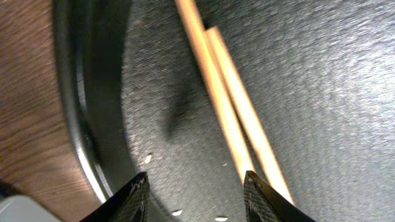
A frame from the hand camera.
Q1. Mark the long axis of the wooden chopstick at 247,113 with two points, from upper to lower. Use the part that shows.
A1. 210,28 and 286,205

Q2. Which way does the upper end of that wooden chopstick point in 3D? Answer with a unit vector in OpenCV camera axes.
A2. [-0.44, -0.77, -0.46]

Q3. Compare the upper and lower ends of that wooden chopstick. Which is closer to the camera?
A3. Upper.

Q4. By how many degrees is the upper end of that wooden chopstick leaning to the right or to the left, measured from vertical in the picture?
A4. 23° left.

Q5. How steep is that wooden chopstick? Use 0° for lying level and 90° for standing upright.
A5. 1°.

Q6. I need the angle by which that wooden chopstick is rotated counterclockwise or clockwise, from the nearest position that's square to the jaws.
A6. 27° CCW.

